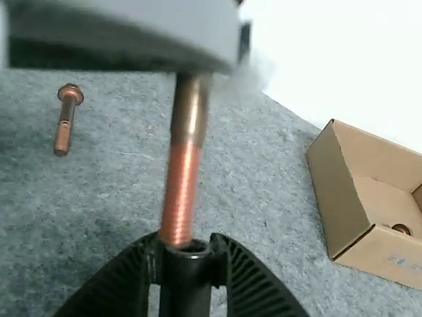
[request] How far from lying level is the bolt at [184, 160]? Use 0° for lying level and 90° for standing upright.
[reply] 64°.
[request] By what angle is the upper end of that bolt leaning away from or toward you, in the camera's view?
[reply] Toward by 20°.
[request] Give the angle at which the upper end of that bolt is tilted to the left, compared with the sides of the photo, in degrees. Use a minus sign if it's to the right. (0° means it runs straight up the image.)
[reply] -6
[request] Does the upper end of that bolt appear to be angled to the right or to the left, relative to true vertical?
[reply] Left.
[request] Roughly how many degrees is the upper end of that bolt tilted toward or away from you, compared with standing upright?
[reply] Away by 20°.
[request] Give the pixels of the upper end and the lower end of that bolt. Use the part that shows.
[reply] [194, 71] and [174, 247]
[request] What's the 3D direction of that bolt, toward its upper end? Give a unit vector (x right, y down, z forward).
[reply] (0.14, -0.95, -0.30)
